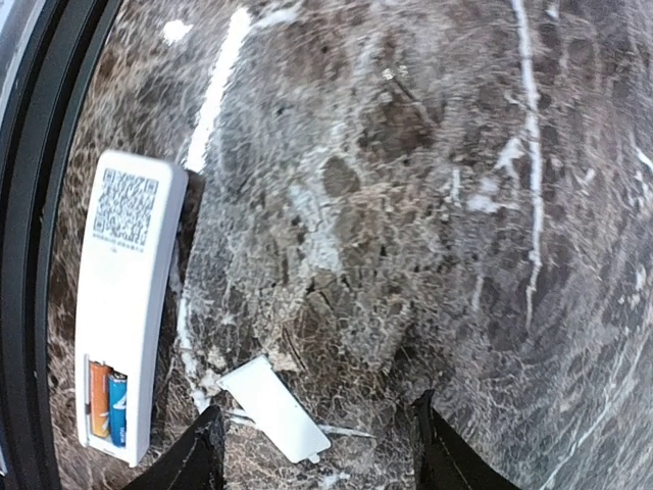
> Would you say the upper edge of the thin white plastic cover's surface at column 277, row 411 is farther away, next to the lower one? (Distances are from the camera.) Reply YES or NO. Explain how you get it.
Normal (right, down, forward): [0.06, 0.12, -0.99]
Result: NO
